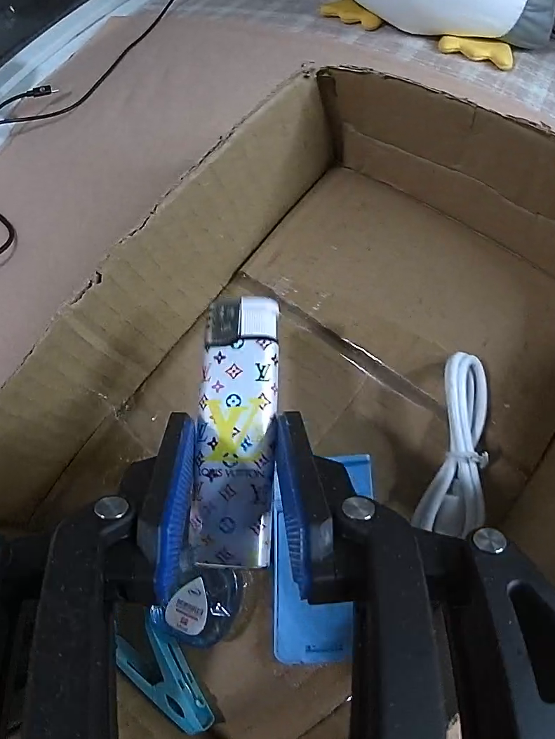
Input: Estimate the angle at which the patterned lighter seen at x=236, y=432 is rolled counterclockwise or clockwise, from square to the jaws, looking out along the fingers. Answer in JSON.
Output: {"direction": "clockwise", "degrees": 5}
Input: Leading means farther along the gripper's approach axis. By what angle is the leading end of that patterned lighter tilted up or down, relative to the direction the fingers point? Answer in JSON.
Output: {"direction": "up", "degrees": 52}
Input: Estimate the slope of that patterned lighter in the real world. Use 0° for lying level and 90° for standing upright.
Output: 3 degrees
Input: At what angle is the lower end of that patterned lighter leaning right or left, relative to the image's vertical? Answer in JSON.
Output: {"direction": "left", "degrees": 4}
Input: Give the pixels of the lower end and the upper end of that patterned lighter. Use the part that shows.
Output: x=227, y=567 and x=245, y=297
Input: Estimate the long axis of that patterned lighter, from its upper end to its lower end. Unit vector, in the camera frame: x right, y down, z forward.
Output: (-0.03, 0.96, -0.27)
